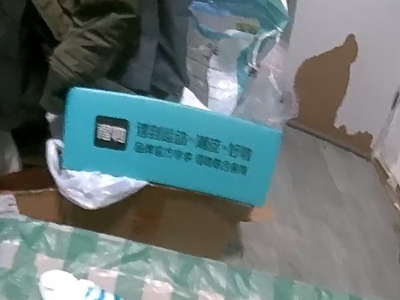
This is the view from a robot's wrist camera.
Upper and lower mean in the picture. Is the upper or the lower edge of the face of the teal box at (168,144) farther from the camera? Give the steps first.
Normal (right, down, forward): x=0.16, y=0.25, z=-0.95
Result: the lower edge
